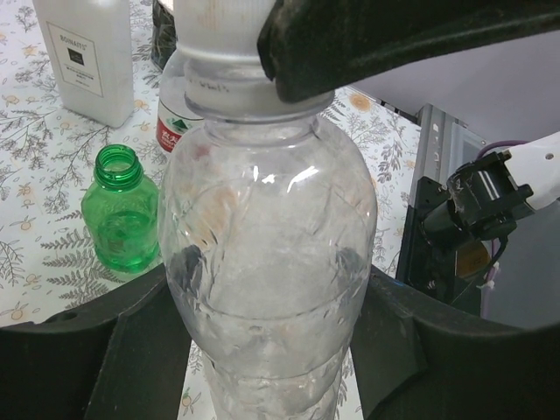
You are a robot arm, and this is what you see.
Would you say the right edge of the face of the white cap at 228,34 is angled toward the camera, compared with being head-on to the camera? Yes
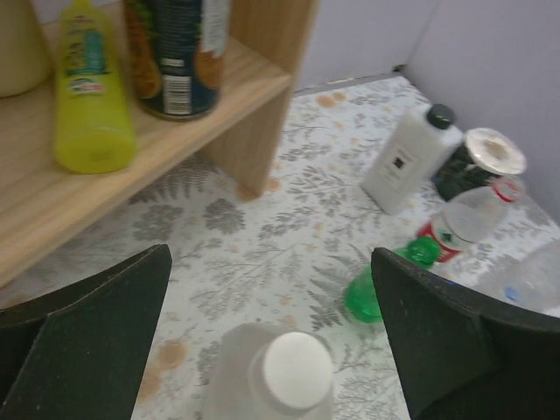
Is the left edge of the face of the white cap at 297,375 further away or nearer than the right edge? Nearer
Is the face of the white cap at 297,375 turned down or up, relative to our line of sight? Up
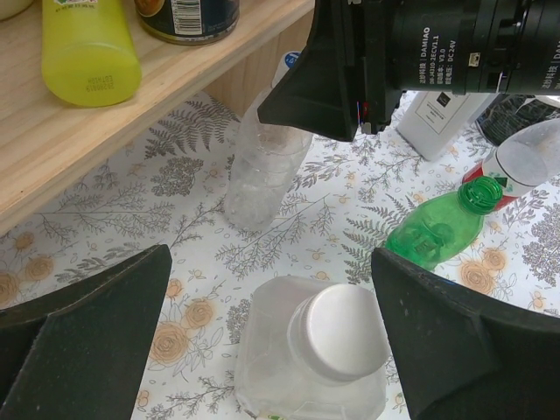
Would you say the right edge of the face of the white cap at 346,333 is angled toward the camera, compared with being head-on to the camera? No
